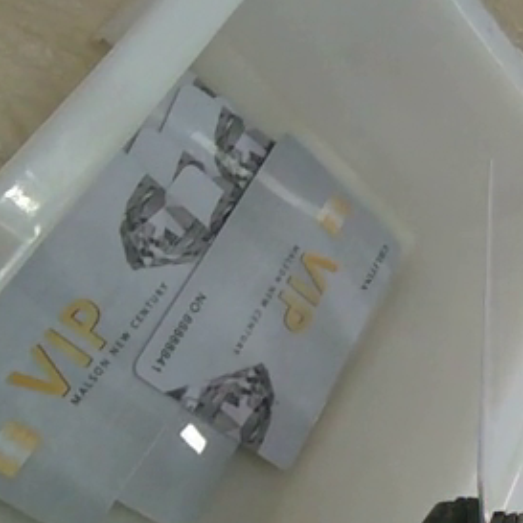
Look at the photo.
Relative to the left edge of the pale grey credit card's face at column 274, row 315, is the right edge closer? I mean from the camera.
no
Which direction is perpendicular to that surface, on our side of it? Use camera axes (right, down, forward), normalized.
[0.51, -0.15, -0.85]
